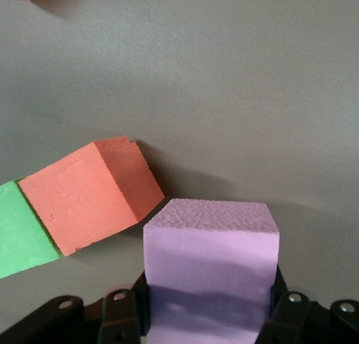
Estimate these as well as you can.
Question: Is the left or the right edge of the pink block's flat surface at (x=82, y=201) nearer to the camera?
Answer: Right.

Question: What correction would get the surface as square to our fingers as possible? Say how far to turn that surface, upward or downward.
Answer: Turn it 7° up.

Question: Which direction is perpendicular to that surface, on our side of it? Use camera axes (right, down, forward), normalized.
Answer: [-0.25, 0.20, -0.95]

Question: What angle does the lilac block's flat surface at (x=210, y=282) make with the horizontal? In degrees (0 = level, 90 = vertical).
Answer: 6°.

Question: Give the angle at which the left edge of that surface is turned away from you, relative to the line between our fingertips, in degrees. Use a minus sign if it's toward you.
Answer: 0

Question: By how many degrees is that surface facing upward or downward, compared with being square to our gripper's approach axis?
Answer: 4° down.

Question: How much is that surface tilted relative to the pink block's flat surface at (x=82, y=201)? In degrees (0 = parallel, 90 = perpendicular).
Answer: 6°.

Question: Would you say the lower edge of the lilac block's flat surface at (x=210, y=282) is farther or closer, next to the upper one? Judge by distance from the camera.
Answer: Farther.

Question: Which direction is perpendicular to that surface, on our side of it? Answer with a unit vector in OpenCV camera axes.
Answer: [-0.18, 0.14, -0.97]

